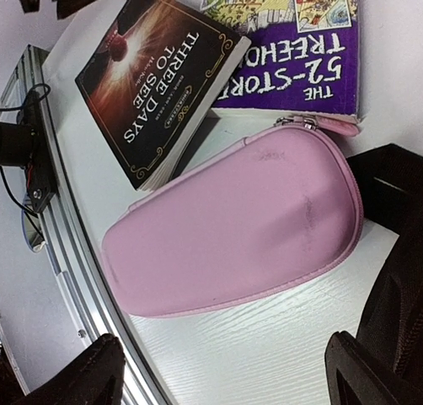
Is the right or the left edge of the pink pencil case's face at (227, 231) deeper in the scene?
the left edge
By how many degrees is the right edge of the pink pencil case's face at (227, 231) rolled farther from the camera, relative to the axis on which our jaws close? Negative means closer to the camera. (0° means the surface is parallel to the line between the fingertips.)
-29
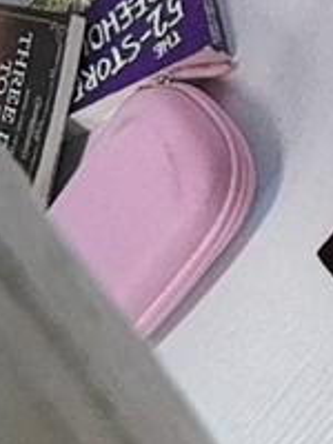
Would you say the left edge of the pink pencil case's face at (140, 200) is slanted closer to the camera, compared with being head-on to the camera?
no
